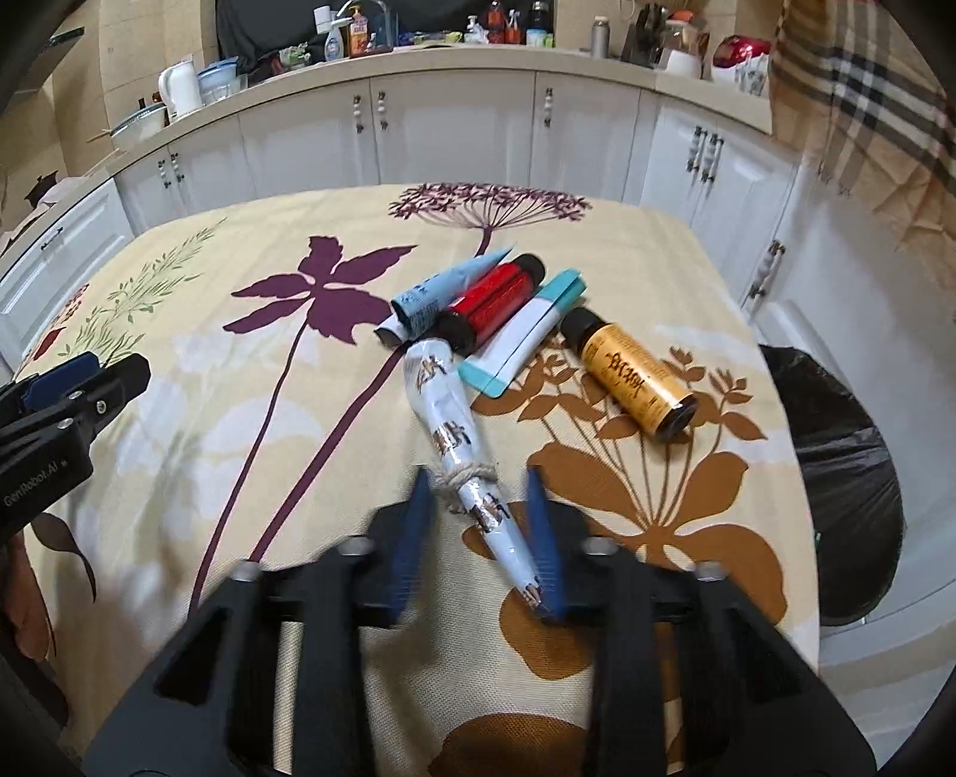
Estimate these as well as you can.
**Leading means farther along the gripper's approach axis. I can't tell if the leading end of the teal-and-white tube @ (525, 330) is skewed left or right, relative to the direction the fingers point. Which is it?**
right

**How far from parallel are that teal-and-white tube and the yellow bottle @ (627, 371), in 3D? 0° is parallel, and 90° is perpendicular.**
65 degrees

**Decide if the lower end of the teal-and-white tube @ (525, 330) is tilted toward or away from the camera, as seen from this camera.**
toward

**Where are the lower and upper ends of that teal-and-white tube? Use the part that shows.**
(472, 390) and (579, 272)

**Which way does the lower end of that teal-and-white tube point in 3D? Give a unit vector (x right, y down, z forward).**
[-0.62, 0.69, -0.39]

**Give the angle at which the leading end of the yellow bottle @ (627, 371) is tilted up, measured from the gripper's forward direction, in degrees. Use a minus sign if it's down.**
30

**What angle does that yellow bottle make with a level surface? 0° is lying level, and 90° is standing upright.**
5 degrees

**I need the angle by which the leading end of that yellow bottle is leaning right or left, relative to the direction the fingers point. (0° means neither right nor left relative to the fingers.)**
left by 29 degrees

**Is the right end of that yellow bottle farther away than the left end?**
no

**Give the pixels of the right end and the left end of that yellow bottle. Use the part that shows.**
(685, 432) and (566, 314)

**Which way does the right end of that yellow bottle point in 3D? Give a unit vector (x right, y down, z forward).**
[0.43, 0.64, -0.63]

